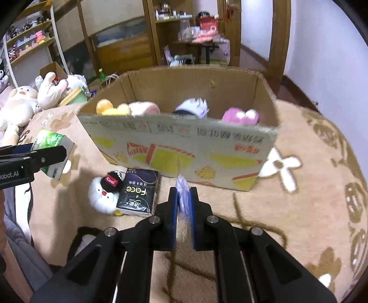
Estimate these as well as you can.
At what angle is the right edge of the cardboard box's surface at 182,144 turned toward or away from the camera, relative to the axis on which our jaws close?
16° toward the camera
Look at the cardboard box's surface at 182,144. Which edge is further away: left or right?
The left edge
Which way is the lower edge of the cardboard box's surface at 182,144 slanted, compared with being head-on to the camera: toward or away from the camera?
Away from the camera
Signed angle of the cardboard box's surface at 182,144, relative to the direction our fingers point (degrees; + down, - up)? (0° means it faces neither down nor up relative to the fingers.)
39
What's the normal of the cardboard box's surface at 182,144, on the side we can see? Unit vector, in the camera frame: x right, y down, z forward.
[-0.27, 0.76, -0.59]
